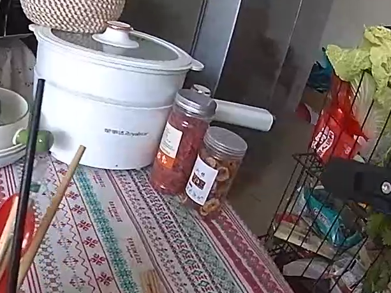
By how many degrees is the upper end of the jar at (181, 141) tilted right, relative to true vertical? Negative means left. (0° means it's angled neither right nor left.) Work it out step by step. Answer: Ends: upper (198, 90); lower (163, 192)
Axis, lower to upper (right, down, forward): (0.34, -0.87, -0.35)
Up: (0.32, -0.86, -0.38)
Result: 1
